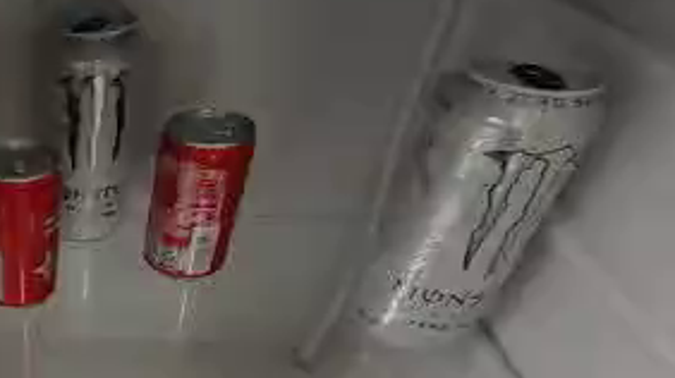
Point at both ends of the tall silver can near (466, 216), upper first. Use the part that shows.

(542, 65) and (397, 346)

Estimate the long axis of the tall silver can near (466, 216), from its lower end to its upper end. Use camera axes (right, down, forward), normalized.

(0.23, -0.88, -0.42)

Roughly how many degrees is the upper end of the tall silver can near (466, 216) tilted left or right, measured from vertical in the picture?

27 degrees right

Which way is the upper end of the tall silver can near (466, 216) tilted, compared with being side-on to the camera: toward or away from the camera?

Toward the camera

